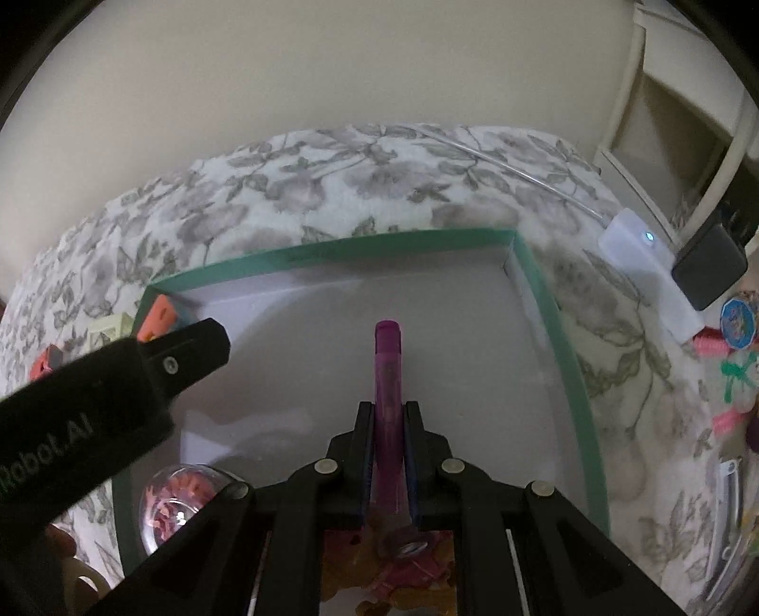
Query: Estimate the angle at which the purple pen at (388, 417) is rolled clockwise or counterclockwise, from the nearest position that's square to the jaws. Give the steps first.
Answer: Ends: upper (388, 320); lower (389, 513)
Axis, lower to upper (right, down, forward): x=0.01, y=-0.86, z=0.51
Fingers: x=0.01, y=-0.17, z=0.99
Result: 0°
